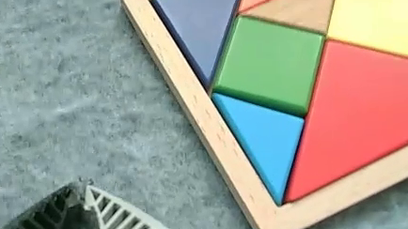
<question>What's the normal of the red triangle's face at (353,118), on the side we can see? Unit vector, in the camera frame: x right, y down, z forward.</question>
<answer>[0.10, -0.39, -0.91]</answer>
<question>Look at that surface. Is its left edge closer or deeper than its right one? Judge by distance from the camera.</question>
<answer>Closer</answer>
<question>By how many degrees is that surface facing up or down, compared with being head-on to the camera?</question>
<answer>Up by 24°</answer>
